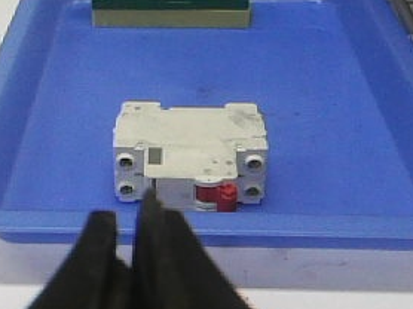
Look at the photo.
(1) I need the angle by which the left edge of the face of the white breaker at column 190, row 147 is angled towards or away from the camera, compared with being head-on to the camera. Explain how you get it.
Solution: Normal (right, down, forward): x=0.04, y=-0.79, z=-0.61
Result: 3 degrees towards the camera
